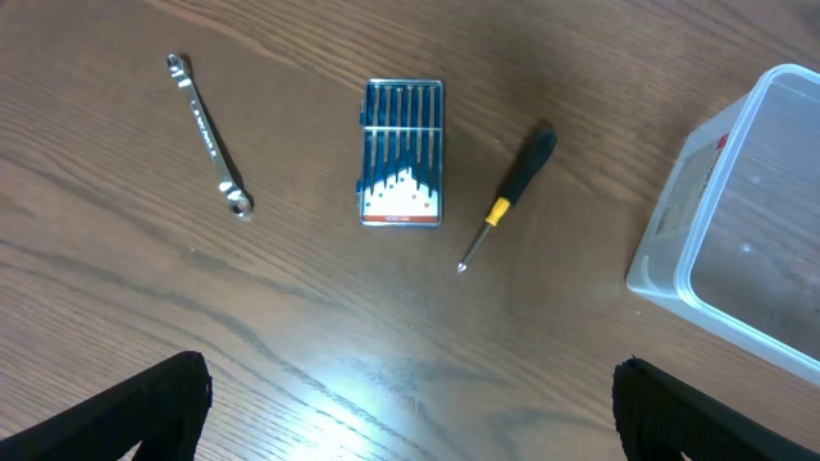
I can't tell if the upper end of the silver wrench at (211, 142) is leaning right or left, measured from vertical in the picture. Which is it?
left
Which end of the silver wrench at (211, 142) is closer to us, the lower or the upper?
lower
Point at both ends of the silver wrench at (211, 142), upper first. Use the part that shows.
(173, 53) and (244, 220)
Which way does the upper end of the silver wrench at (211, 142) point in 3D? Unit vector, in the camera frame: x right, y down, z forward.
(-0.44, -0.89, 0.14)
